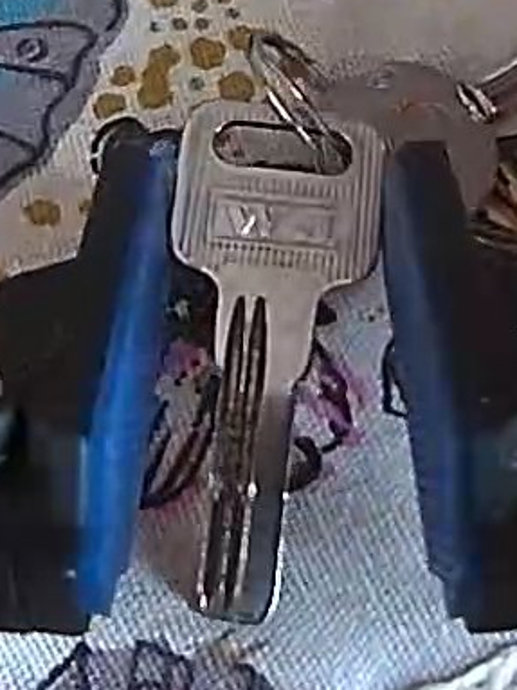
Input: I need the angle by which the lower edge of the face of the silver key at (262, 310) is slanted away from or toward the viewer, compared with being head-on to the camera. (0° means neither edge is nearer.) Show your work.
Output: Normal (right, down, forward): x=0.03, y=-0.19, z=-0.98
Result: Toward the viewer by 13 degrees.
